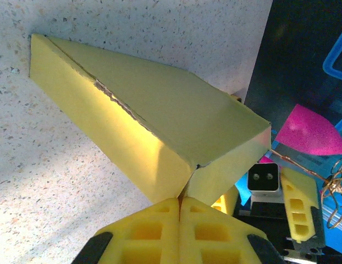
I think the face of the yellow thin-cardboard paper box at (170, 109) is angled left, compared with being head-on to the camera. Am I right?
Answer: no
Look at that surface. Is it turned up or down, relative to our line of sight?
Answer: up
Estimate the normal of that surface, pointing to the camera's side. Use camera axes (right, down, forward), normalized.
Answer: [0.41, -0.80, -0.43]
